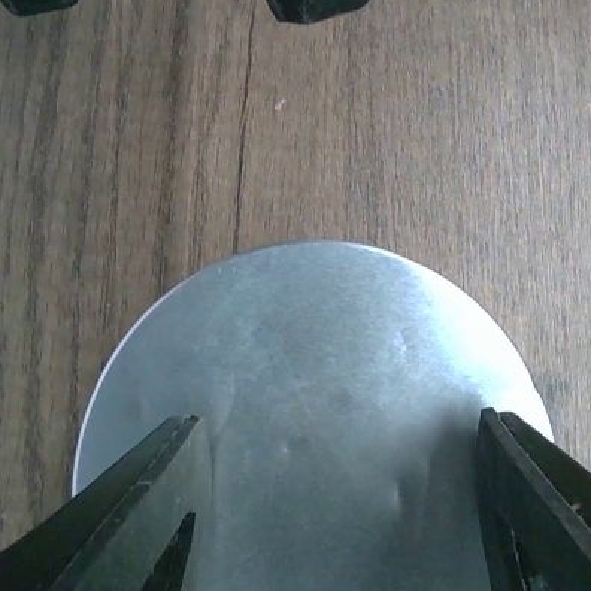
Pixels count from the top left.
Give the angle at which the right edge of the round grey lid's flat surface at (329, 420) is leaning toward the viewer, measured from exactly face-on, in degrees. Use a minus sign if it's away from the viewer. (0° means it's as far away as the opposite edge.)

2

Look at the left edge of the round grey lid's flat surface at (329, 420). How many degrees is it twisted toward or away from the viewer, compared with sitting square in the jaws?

0 degrees

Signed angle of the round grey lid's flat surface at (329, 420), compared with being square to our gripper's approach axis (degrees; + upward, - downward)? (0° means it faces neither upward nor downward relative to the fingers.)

36

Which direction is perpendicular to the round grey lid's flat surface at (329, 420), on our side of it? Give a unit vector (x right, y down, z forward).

(-0.09, -0.09, -0.99)

